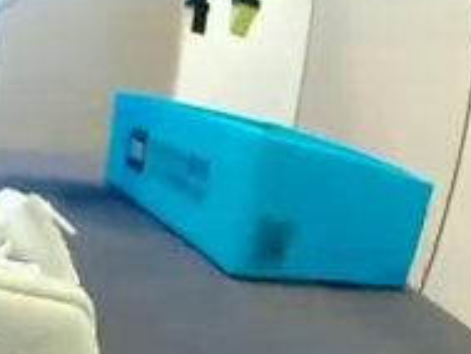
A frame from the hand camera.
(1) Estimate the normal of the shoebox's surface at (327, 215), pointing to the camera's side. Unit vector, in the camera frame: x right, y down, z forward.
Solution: [0.55, 0.25, -0.80]
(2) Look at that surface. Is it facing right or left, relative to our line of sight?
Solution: right
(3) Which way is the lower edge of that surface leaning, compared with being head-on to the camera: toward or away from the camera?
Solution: away
